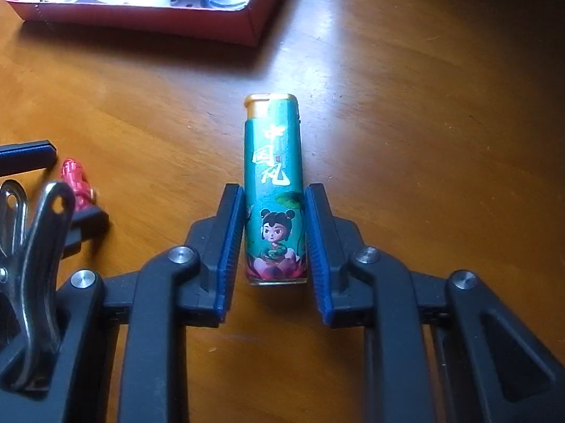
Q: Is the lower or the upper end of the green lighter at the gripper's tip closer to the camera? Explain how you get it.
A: Ends: lower (276, 284); upper (272, 93)
Axis, upper to lower (right, down, forward): x=0.03, y=0.99, z=-0.15
Result: The lower end.
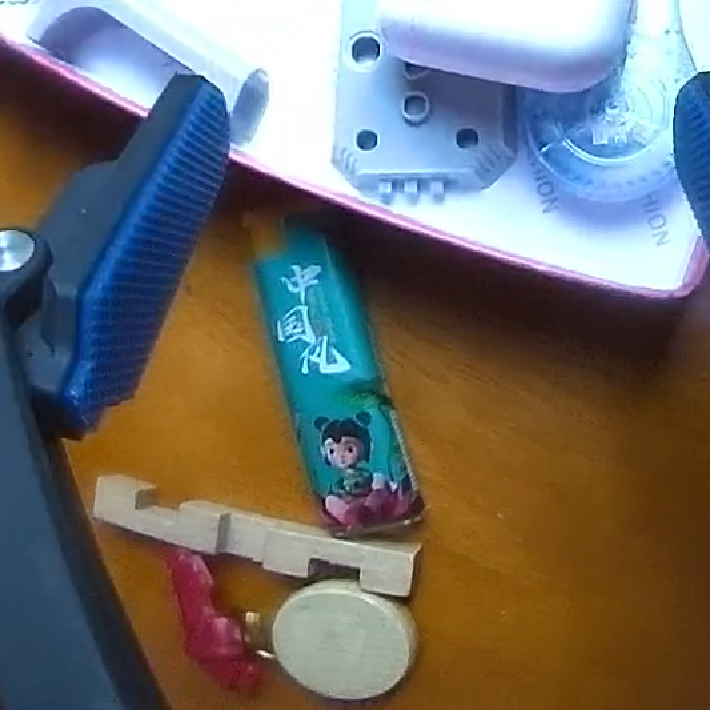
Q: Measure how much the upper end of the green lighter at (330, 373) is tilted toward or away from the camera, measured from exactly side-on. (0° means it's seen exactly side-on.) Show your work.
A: Ends: upper (283, 209); lower (384, 532)
Axis, lower to upper (right, down, forward): x=-0.27, y=-0.96, z=0.07
Result: Away from the camera by 3°.
